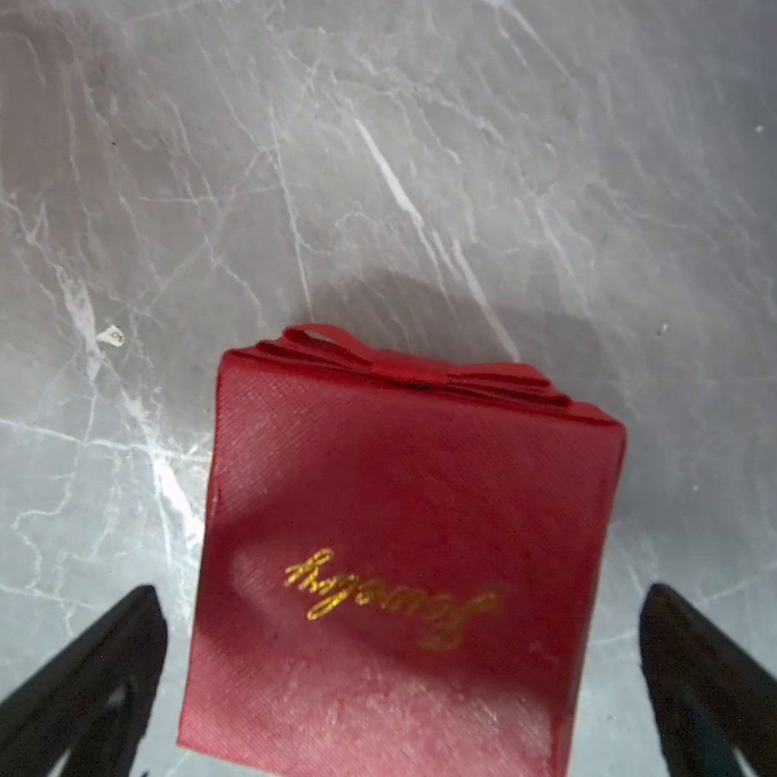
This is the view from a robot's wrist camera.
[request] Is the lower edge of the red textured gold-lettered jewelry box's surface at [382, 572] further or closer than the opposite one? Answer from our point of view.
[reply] further
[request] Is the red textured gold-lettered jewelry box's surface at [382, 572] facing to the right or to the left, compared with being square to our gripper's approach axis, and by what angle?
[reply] 4° to the left
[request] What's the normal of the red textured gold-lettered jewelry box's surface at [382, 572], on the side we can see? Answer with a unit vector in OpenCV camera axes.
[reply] (-0.09, 0.12, -0.99)
